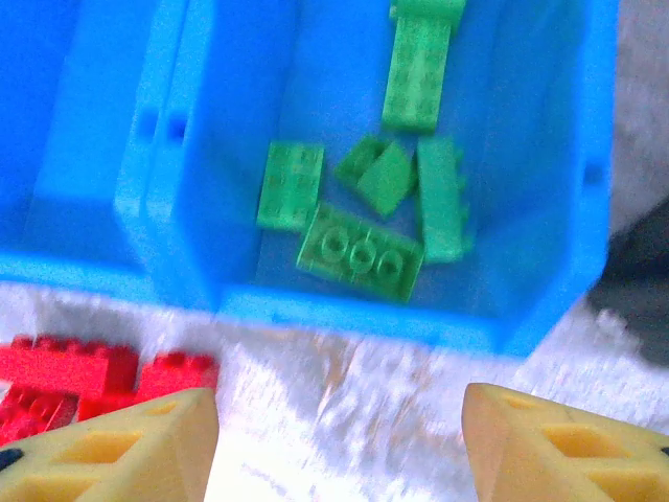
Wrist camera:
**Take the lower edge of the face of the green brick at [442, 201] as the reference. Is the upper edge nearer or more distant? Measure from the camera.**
More distant.

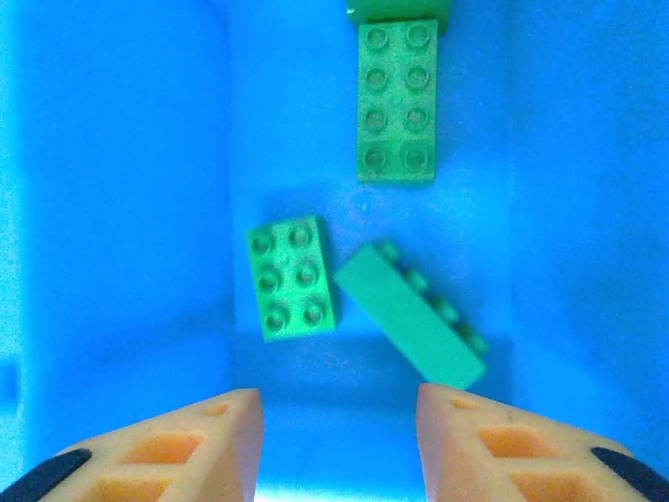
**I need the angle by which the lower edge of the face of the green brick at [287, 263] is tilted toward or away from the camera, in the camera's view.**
Away by 2°.

